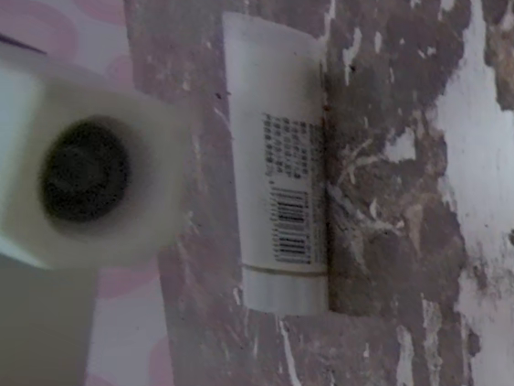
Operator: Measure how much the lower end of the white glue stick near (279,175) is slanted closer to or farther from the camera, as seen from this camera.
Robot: 3 degrees farther.
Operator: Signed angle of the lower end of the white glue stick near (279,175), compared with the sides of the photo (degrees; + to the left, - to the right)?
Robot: -3
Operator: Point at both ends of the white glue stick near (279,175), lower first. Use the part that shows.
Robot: (287,314) and (270,22)
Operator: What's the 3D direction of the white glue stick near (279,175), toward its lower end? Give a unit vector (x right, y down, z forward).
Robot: (-0.06, 1.00, 0.08)
